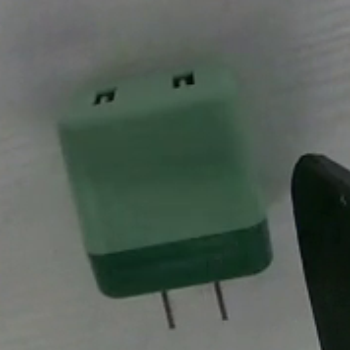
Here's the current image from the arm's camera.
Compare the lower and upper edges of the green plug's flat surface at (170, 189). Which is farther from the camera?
lower
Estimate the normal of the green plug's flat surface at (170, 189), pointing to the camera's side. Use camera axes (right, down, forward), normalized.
[0.00, 0.36, -0.93]
